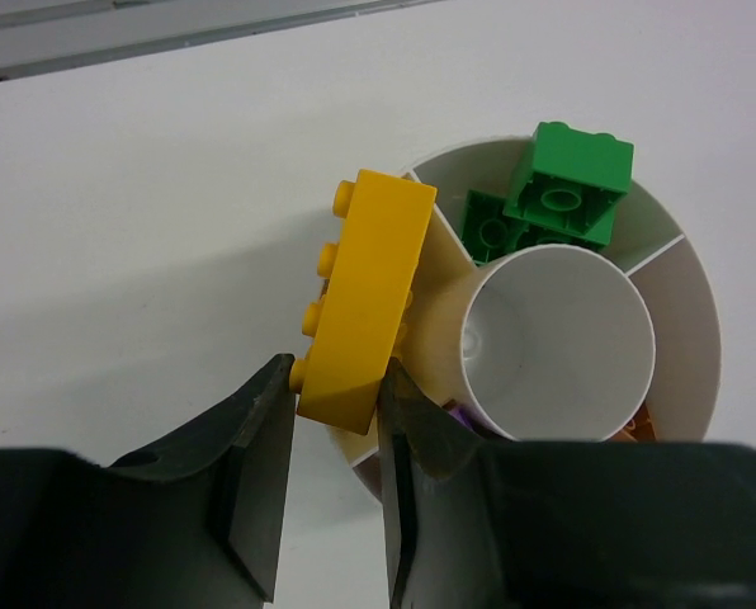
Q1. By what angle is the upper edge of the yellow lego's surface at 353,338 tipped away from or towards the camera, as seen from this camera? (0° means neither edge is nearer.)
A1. Towards by 13°.

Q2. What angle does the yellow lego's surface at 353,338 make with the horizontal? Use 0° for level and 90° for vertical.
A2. 15°.

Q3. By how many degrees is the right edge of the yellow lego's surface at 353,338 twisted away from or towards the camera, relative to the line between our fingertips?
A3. Towards by 3°.

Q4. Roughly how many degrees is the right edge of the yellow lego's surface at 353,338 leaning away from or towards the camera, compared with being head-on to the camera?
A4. Towards by 4°.

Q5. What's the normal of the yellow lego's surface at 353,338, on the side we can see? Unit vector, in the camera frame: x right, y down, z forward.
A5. (-0.02, 0.15, -0.99)

